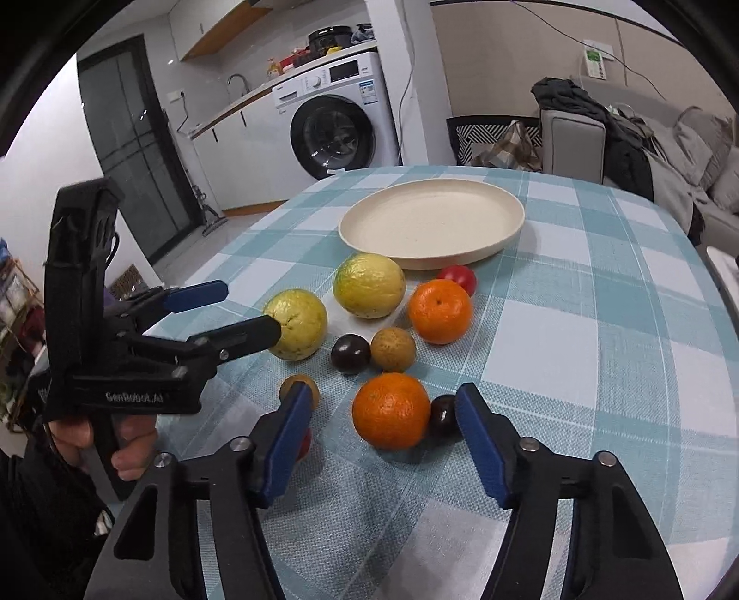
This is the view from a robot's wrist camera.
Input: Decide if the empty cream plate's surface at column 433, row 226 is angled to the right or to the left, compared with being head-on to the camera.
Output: Left.
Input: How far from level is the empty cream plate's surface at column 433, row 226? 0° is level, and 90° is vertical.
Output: 2°.
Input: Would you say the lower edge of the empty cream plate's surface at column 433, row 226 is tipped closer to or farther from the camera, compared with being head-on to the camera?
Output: Closer.
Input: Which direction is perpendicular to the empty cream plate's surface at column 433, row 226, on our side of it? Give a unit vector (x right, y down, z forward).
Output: (-0.24, -0.71, -0.66)
